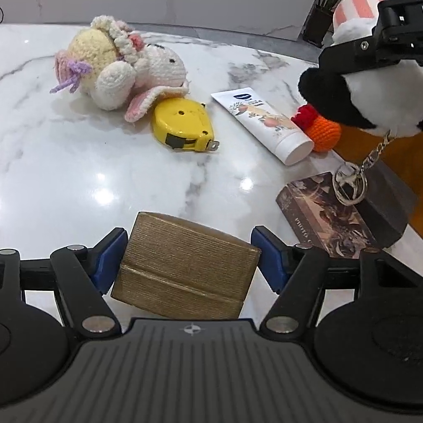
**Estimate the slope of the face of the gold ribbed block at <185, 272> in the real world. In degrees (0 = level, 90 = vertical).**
29°.

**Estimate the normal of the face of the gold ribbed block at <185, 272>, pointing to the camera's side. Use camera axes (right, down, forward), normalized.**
(0.04, -0.13, -0.99)

